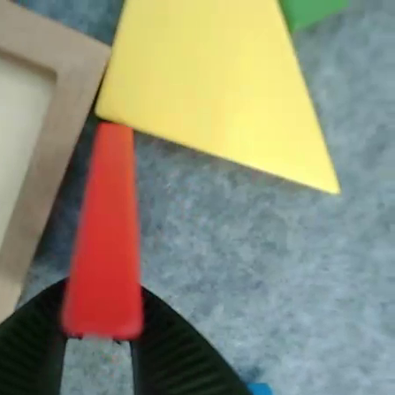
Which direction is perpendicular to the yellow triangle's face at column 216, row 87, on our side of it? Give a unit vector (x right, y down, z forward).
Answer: x=0.14, y=0.33, z=-0.93
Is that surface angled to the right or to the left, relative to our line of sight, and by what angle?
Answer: Right by 11°
